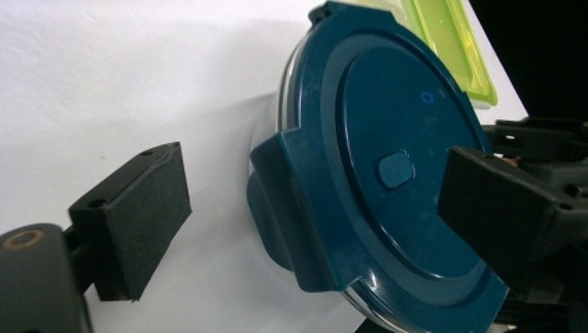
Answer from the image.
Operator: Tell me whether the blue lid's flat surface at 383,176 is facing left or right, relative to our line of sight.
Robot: right
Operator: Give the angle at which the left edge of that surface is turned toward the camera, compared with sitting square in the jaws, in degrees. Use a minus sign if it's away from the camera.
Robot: 35
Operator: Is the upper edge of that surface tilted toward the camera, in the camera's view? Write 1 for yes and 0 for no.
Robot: 0
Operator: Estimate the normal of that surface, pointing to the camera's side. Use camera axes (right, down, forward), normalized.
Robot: [0.57, -0.29, -0.77]
